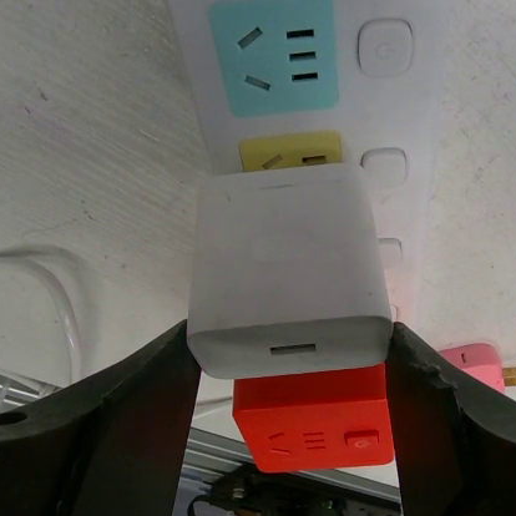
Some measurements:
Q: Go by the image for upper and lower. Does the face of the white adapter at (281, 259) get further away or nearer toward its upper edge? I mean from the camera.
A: Further away.
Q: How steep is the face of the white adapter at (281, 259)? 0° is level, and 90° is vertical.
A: 80°.
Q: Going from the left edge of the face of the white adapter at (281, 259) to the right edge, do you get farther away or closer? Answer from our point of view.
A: Closer.
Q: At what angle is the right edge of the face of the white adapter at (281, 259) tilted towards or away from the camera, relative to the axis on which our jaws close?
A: 6° towards the camera.
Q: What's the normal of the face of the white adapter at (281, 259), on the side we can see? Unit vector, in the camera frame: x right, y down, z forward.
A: [-0.19, -0.56, -0.81]
